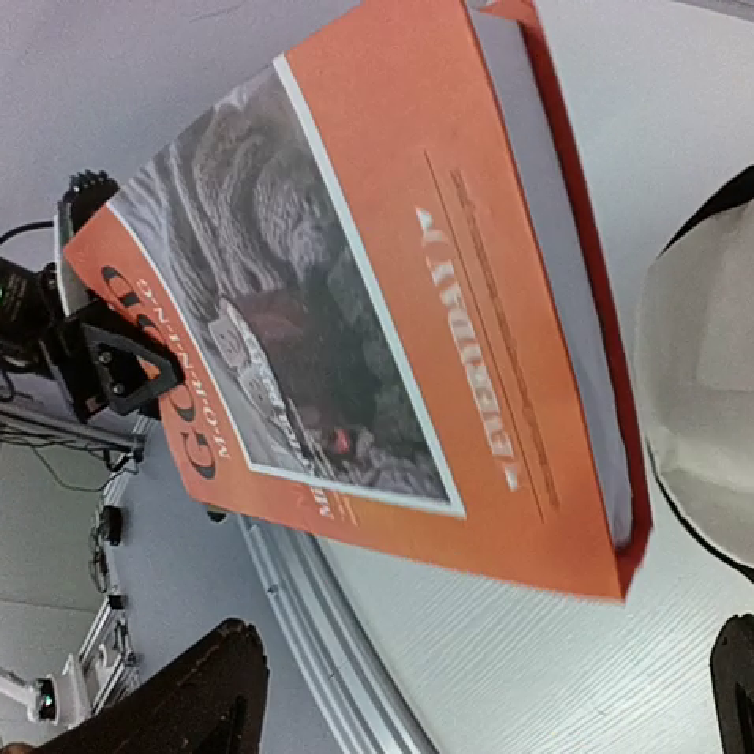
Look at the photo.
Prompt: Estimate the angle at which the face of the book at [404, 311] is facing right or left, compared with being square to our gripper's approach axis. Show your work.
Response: Normal (right, down, forward): x=-0.64, y=0.49, z=-0.60
Fingers: x=0.19, y=-0.44, z=0.88
Result: Left by 30°

